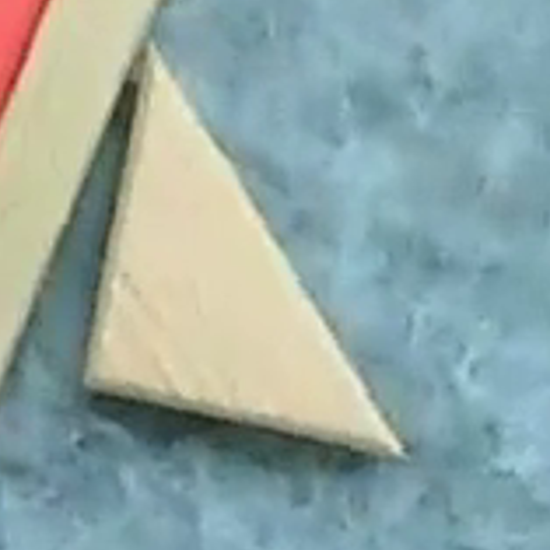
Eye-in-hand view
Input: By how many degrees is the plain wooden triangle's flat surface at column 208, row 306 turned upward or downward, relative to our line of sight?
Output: up by 4°
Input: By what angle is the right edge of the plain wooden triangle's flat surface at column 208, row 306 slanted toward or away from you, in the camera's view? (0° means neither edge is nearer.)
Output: away by 5°
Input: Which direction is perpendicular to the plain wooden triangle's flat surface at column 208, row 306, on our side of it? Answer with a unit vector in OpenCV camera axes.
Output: x=0.13, y=-0.09, z=-0.99
